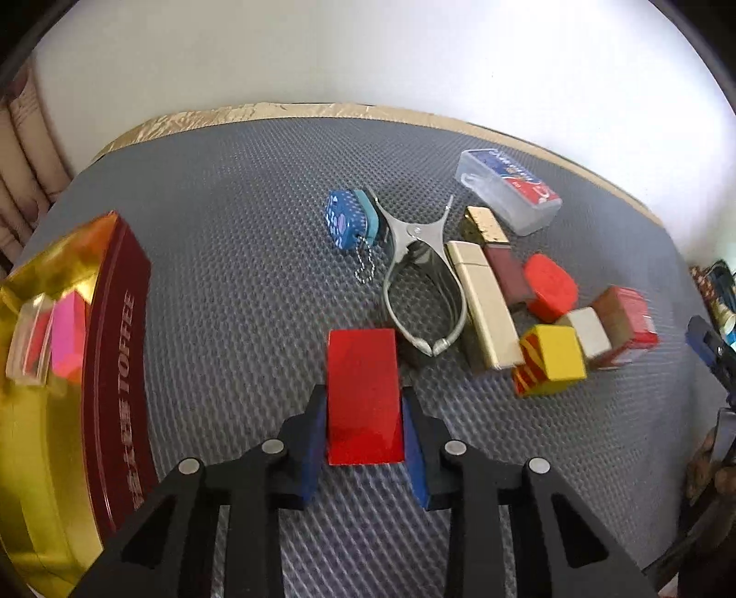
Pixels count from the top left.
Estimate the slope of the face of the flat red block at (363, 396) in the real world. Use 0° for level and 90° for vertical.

7°

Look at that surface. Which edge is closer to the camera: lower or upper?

Lower

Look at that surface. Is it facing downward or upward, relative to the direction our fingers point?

Up

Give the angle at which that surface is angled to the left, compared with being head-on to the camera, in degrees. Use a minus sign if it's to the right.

0

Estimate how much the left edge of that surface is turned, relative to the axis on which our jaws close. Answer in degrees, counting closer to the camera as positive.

0

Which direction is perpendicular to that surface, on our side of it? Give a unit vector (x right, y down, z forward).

x=0.02, y=-0.46, z=-0.89

